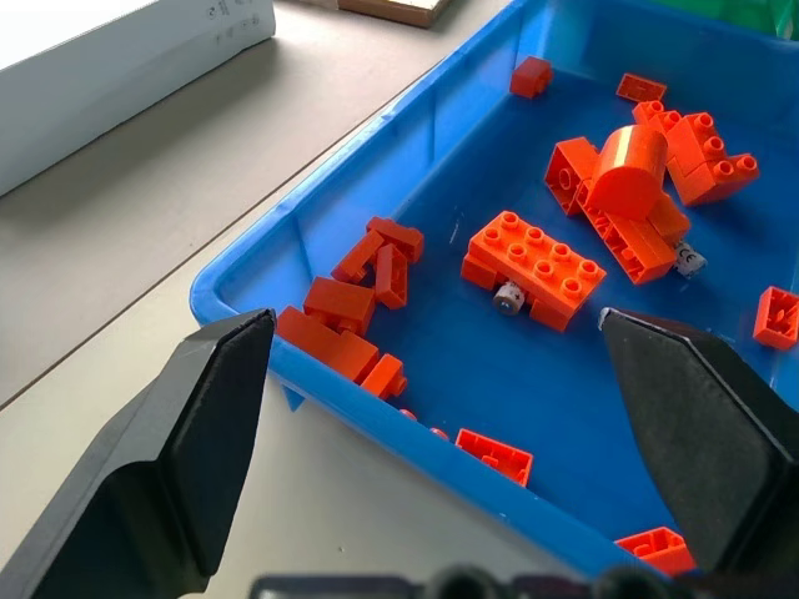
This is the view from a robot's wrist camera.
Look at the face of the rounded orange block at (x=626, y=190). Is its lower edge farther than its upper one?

yes

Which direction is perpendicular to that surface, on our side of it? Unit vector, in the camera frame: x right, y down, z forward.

x=-0.35, y=0.79, z=-0.51

